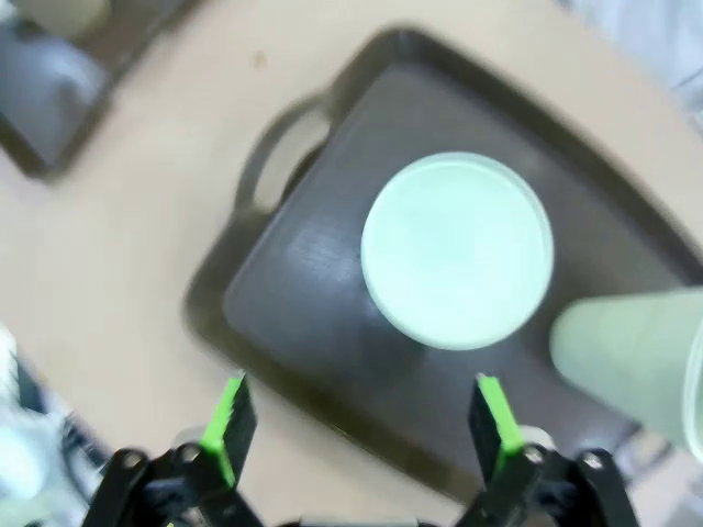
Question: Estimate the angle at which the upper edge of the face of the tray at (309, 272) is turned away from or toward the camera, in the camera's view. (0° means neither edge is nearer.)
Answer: 1 degree away from the camera

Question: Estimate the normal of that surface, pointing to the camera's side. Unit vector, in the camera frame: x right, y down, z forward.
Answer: [-0.02, -0.04, -1.00]

